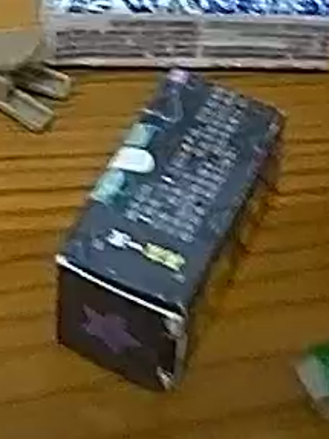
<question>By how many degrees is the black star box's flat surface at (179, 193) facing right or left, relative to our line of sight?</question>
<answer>right by 9 degrees</answer>
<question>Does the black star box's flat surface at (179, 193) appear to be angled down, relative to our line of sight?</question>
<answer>no</answer>
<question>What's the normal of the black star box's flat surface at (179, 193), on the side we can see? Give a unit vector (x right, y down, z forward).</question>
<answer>(0.11, -0.63, -0.77)</answer>
